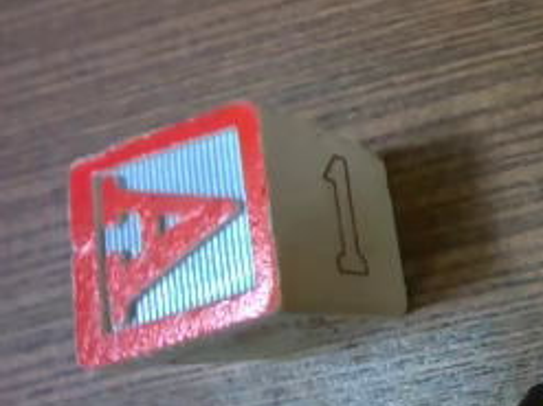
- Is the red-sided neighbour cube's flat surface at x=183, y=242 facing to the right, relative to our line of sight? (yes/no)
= No
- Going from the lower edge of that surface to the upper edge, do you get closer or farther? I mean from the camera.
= Farther
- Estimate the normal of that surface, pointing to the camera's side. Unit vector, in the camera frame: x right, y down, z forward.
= [-0.62, -0.14, -0.77]
